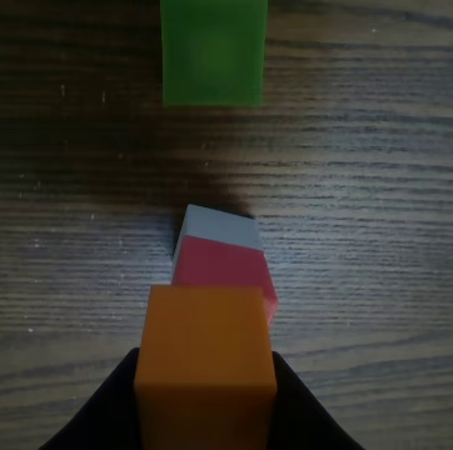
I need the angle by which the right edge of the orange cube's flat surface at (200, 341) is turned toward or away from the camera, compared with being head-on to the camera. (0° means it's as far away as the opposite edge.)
Away by 2°.
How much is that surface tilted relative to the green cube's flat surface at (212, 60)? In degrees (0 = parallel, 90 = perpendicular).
80°.
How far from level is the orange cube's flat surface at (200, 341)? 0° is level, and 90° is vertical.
80°.
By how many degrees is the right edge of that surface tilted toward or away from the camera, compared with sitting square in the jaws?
Away by 3°.
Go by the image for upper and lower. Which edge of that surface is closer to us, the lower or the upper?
Lower.
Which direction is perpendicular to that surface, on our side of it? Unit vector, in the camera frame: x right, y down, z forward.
(0.06, -0.83, -0.56)
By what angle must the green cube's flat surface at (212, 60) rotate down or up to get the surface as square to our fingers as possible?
Turn it down by 3°.
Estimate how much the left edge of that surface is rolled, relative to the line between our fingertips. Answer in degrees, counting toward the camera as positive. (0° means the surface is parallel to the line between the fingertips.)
5
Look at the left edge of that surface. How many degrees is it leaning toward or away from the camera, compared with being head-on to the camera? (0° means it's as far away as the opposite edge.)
Toward by 3°.
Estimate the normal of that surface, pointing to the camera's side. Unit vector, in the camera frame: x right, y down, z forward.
(0.08, 0.40, -0.91)
